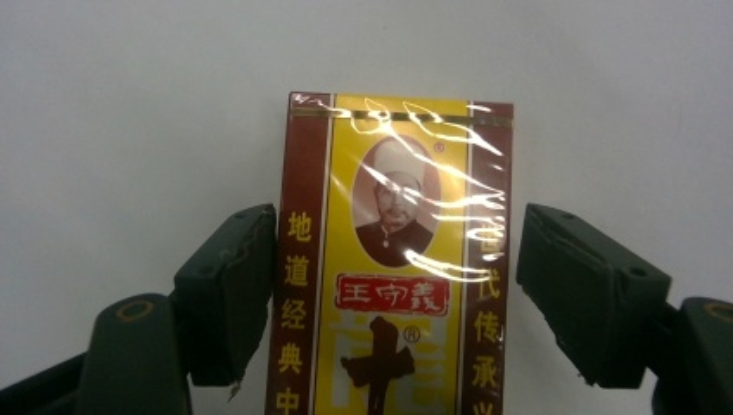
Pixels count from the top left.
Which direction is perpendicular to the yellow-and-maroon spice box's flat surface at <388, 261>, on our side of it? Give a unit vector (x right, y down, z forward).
[0.00, -0.07, -1.00]
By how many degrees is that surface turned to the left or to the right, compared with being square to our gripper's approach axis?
to the left by 1°
